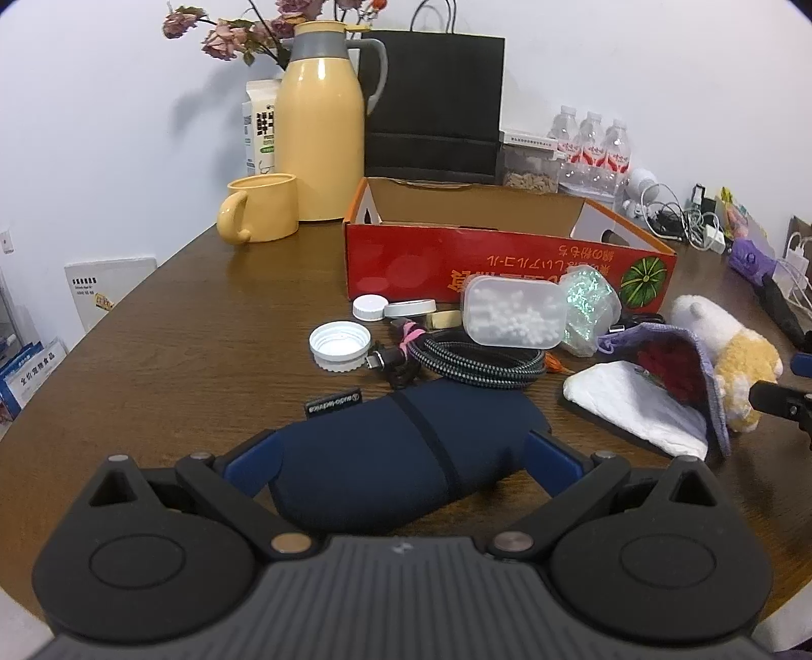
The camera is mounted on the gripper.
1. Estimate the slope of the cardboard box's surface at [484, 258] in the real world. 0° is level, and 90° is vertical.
87 degrees.
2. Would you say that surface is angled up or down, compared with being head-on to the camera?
Down.
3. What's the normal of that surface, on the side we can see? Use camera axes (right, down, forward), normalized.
(0.05, 0.58, -0.82)
